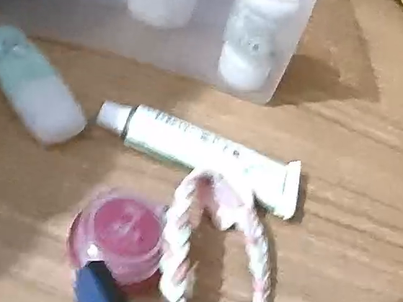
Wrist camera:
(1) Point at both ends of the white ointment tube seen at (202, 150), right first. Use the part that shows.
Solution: (302, 193) and (99, 111)
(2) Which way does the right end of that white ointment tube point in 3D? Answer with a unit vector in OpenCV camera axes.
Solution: x=0.93, y=0.35, z=0.07
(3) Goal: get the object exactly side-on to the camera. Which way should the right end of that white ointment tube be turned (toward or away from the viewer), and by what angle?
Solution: Turn it toward the viewer by 4 degrees
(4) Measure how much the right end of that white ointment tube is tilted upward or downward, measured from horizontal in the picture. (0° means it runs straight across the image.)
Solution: Down by 22 degrees
